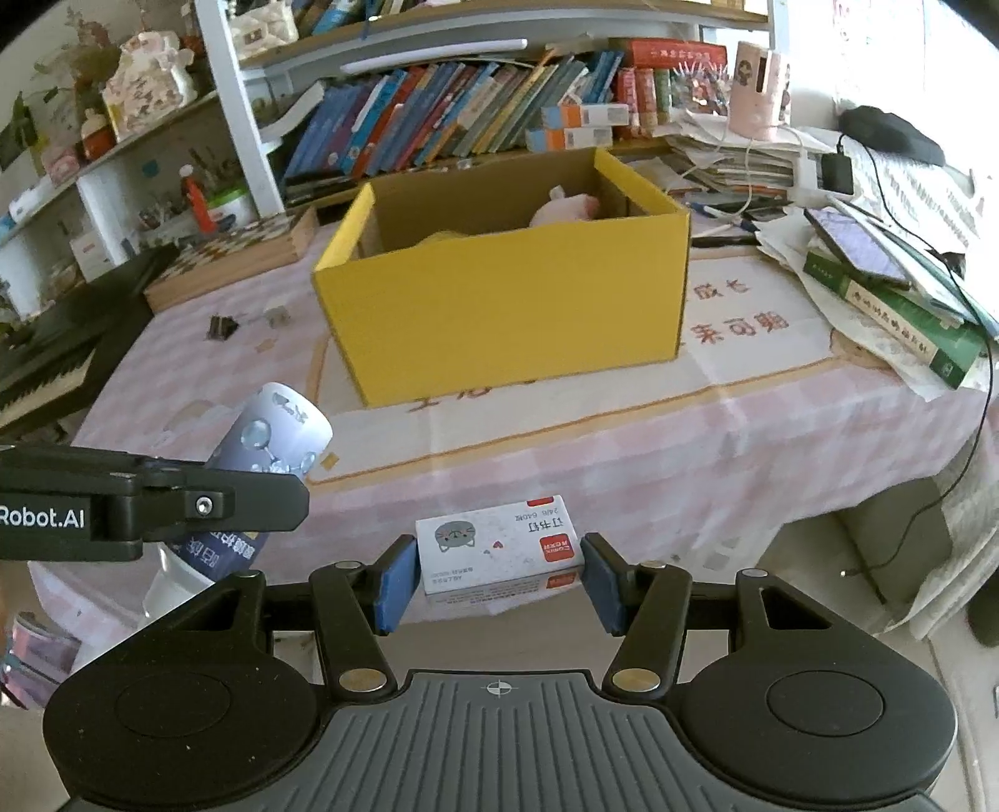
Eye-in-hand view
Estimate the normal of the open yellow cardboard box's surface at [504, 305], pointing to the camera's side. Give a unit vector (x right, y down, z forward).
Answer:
x=0.10, y=0.68, z=-0.72
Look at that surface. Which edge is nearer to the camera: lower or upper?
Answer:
upper
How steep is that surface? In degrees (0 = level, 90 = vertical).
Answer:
90°
